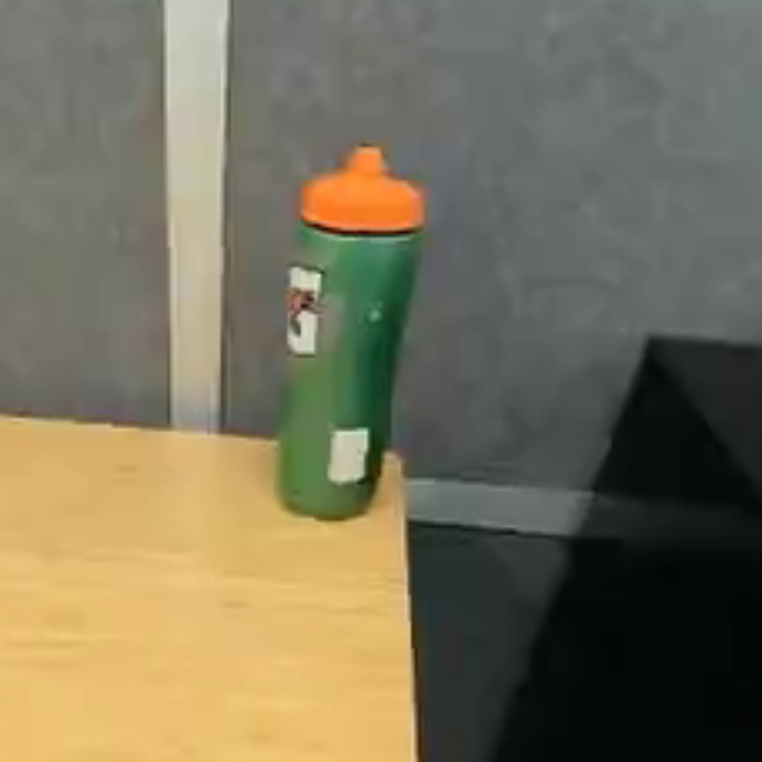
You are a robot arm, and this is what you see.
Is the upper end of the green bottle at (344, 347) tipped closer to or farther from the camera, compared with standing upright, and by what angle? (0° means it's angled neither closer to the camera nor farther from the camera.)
Farther by 3 deg.
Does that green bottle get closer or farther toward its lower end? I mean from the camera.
Farther.
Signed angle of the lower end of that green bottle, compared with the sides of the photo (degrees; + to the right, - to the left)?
-7
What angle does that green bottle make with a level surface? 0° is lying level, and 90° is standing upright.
87 deg.
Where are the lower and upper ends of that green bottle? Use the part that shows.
(323, 520) and (369, 145)
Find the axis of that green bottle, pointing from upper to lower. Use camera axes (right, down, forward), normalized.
x=-0.12, y=0.94, z=0.33
